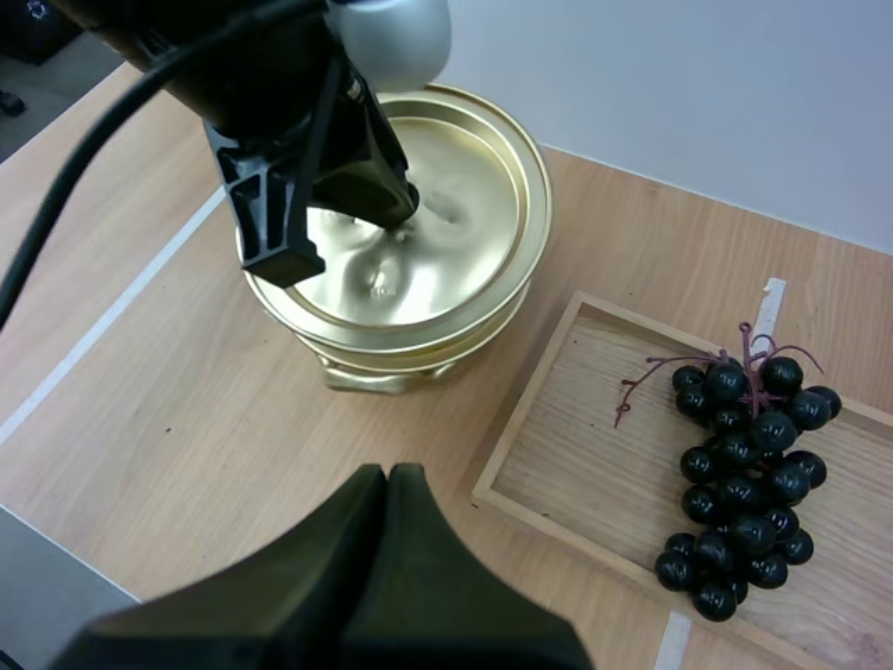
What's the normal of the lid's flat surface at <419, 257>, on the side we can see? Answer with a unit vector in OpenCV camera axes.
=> x=-0.08, y=-0.39, z=-0.92
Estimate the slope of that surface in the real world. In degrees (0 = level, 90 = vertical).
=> 6 degrees
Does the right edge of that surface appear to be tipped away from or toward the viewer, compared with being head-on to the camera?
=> toward the viewer
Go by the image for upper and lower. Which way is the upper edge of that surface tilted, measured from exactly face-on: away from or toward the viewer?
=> away from the viewer
